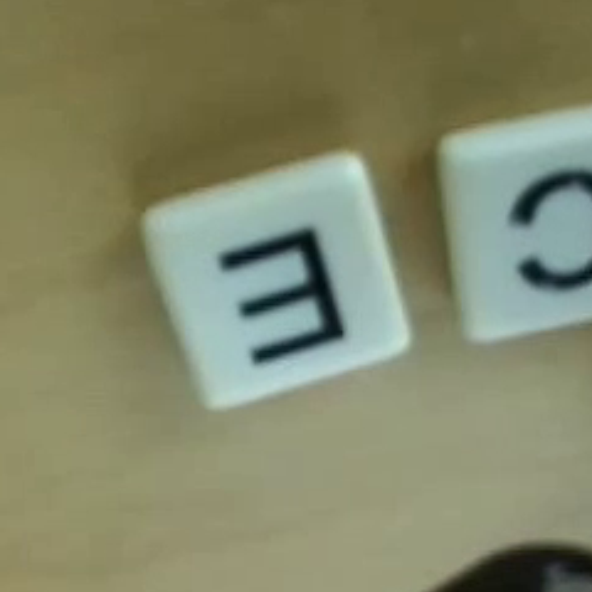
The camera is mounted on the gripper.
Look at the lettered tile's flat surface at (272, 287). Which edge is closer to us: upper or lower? upper
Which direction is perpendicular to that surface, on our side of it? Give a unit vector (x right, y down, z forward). [0.18, 0.51, -0.84]
